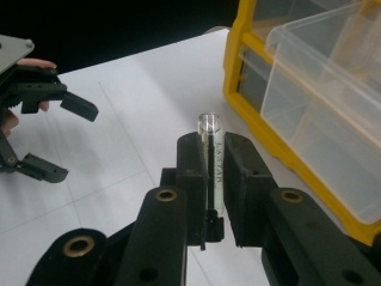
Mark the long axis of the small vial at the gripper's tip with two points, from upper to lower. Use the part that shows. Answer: (209, 112) and (218, 217)
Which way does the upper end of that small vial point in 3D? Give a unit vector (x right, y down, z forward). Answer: x=-0.08, y=-1.00, z=-0.05
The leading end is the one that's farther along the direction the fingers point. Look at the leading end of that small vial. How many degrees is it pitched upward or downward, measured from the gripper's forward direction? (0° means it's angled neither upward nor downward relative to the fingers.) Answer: upward by 75°
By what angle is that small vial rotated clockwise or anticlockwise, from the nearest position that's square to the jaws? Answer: anticlockwise by 5°
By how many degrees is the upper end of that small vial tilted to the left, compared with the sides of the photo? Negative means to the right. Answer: 4
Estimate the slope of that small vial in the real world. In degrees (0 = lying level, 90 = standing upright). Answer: 41°
